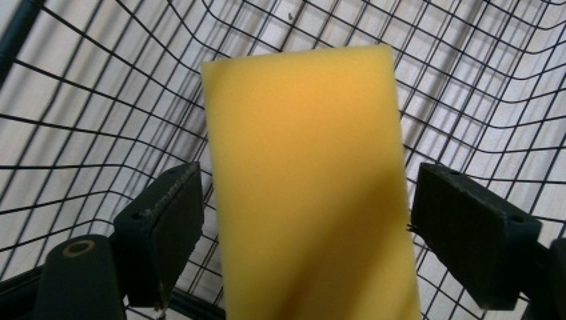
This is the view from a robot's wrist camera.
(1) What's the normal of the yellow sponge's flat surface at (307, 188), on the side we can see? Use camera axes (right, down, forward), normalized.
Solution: x=0.03, y=-0.03, z=-1.00
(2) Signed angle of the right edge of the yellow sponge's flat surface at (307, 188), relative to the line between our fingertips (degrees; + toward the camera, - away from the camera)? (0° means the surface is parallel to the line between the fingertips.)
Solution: -2
